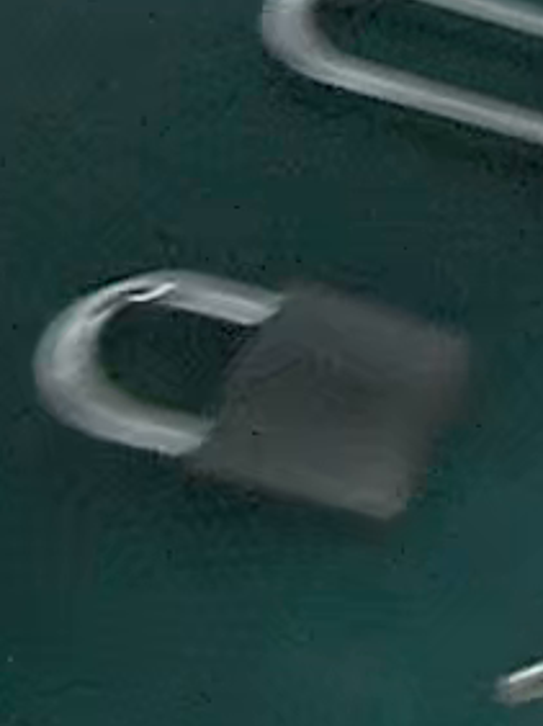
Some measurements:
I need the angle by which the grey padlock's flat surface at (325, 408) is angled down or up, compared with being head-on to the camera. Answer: Up by 23°
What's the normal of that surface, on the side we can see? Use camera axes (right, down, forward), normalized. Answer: (0.09, -0.40, -0.91)
